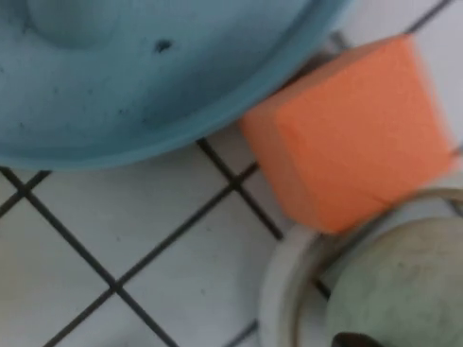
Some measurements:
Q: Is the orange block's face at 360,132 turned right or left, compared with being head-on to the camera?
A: right
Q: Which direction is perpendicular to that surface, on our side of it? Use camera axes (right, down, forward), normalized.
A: [0.19, 0.13, -0.97]
